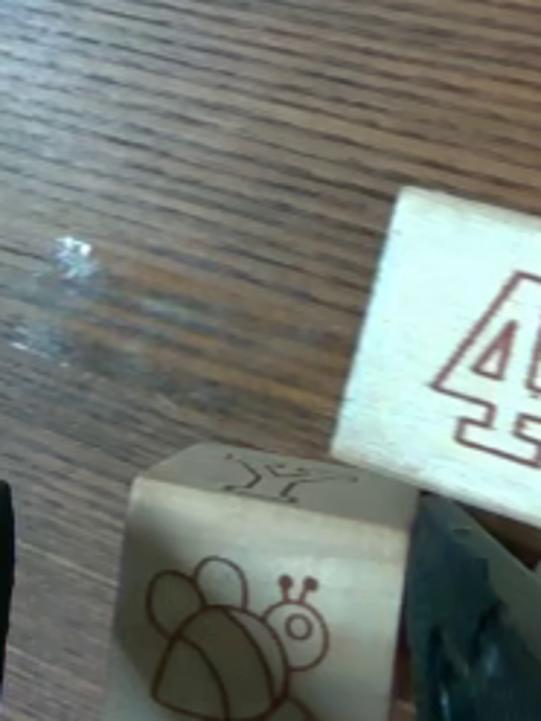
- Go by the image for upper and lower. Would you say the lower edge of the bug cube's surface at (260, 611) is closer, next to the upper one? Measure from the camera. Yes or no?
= no
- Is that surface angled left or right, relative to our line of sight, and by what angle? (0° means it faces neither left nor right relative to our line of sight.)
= 13 degrees left
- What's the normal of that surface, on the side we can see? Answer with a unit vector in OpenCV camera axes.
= (-0.19, 0.09, -0.98)
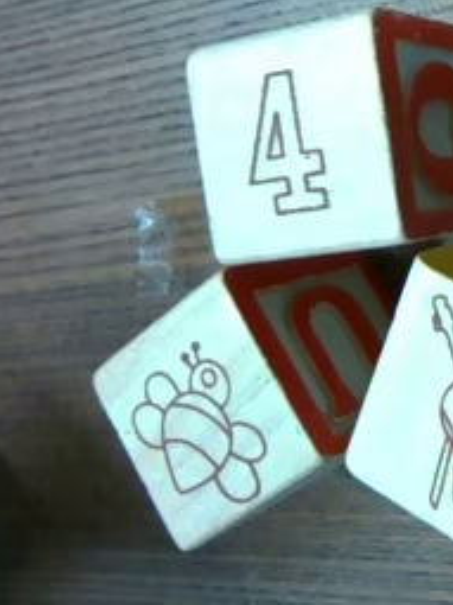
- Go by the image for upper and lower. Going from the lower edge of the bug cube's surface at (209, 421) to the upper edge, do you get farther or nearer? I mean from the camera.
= nearer
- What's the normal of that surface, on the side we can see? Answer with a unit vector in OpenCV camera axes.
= (-0.71, 0.19, -0.68)
